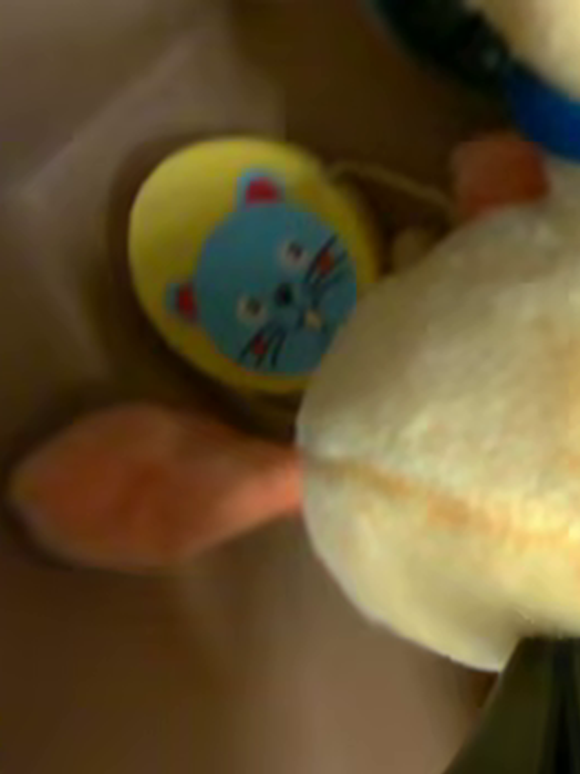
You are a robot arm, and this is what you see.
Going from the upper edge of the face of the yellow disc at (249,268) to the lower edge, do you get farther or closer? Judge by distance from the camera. Farther.
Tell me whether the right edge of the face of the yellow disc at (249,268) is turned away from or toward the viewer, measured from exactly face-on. Toward the viewer.
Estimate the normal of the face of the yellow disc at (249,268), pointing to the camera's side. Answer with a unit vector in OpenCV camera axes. (-0.35, 0.31, -0.89)
